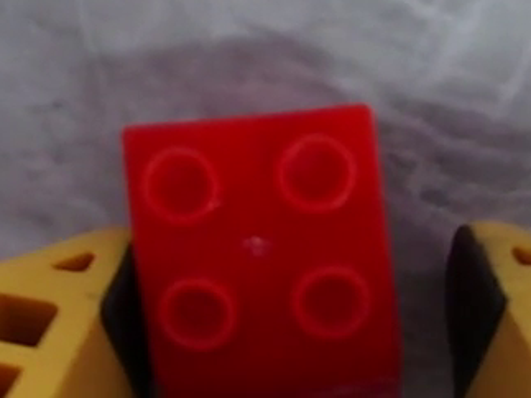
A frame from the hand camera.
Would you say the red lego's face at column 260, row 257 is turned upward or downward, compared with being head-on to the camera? downward
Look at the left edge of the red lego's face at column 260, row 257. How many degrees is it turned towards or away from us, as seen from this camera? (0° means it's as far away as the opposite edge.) away from us by 5 degrees
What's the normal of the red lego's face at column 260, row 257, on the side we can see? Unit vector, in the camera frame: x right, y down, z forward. [-0.08, 0.11, -0.99]
